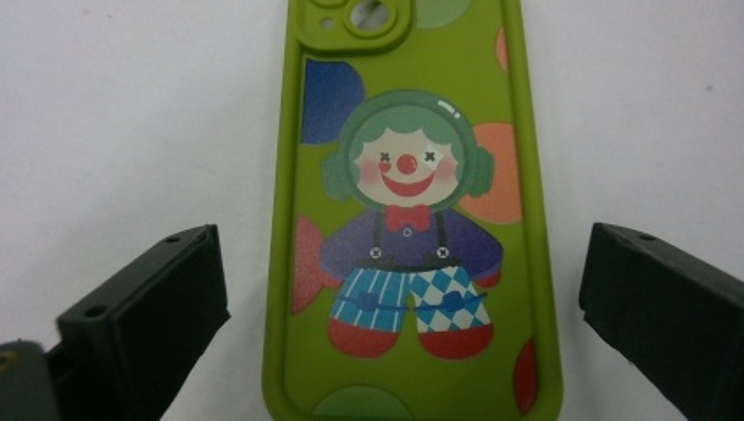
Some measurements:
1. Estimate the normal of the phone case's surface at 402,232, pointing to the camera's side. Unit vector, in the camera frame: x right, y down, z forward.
x=-0.08, y=-0.27, z=-0.96
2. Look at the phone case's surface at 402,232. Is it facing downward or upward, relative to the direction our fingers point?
Upward
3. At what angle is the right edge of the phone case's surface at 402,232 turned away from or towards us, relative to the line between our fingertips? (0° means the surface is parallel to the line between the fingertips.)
5° towards us
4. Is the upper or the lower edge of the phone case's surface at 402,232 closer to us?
The lower edge
